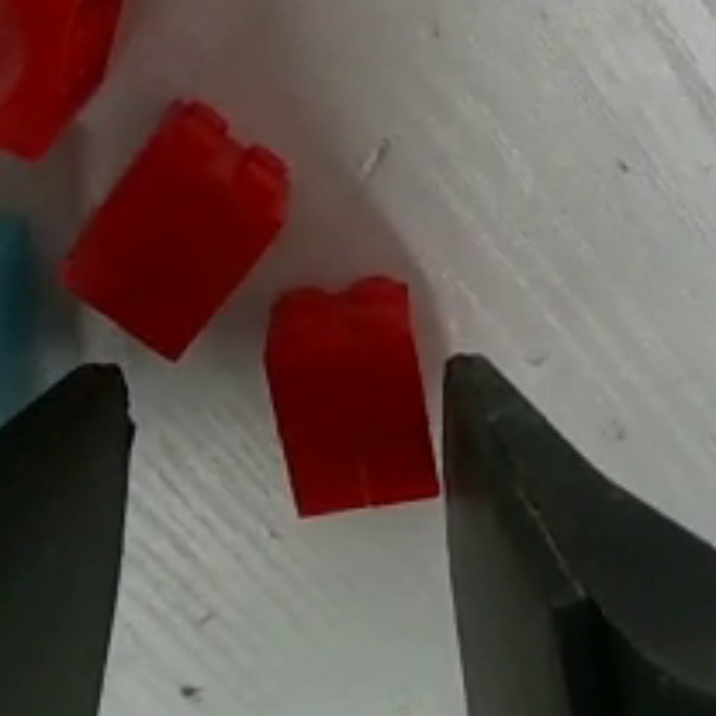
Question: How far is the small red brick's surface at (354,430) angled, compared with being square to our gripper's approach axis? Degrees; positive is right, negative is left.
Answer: -1

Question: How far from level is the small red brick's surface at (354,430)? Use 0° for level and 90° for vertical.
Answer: 1°.

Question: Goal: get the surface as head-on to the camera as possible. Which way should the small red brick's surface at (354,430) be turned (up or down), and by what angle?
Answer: Turn it 28° up.

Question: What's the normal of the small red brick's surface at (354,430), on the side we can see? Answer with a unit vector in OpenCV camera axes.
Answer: (0.00, 0.43, -0.91)

